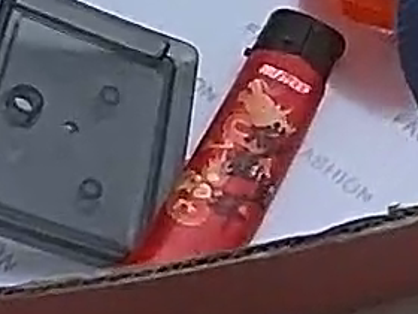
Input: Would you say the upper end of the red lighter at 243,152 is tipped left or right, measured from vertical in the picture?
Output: Right.
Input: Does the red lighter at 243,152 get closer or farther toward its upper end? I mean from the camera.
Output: Farther.
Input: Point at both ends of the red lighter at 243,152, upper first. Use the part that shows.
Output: 313,17 and 168,284
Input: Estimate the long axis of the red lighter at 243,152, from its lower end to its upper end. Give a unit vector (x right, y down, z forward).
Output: (0.41, -0.74, 0.53)
